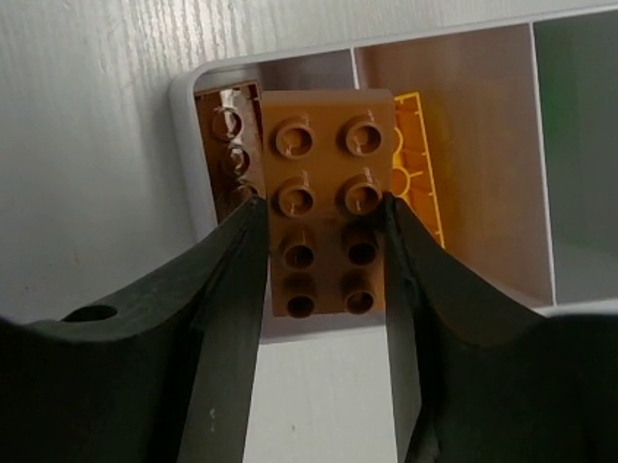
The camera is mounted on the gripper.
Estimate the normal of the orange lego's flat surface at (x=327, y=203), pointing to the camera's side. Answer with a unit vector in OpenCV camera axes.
[0.05, 0.47, -0.88]
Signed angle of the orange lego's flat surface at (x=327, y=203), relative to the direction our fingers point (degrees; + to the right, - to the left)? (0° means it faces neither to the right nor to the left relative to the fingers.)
8
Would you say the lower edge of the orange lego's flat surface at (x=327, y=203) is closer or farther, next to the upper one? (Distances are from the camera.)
farther
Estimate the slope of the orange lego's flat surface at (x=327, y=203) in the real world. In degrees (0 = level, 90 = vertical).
21 deg
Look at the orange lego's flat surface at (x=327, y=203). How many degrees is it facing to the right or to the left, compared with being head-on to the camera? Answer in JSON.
{"direction": "right", "degrees": 5}
